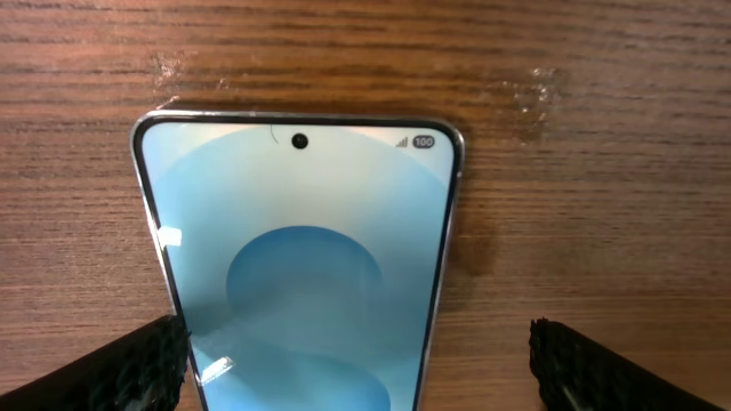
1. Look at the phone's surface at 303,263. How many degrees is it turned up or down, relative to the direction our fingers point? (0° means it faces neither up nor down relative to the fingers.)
down by 1°
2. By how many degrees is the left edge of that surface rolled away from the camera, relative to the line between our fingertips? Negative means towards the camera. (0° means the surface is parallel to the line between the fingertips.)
-4
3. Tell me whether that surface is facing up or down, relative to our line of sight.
down
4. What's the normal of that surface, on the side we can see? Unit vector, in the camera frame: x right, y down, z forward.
x=0.07, y=0.45, z=-0.89
